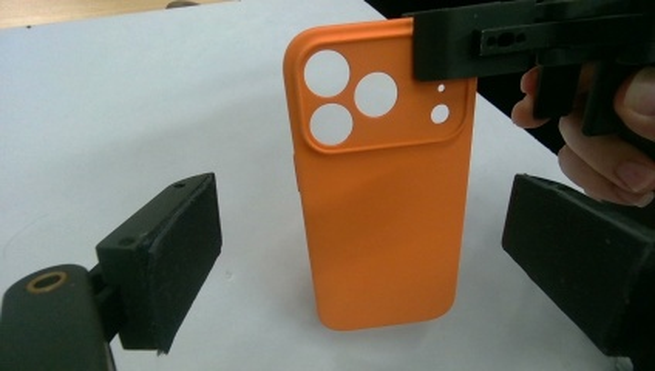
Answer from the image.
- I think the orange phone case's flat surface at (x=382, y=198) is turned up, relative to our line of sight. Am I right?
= No.
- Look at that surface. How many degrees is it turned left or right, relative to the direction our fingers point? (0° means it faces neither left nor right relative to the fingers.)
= 5° right.
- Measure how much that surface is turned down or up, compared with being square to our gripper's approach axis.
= 9° down.
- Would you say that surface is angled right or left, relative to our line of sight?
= Right.
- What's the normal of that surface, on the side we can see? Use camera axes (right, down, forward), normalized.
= (0.09, 0.45, -0.89)
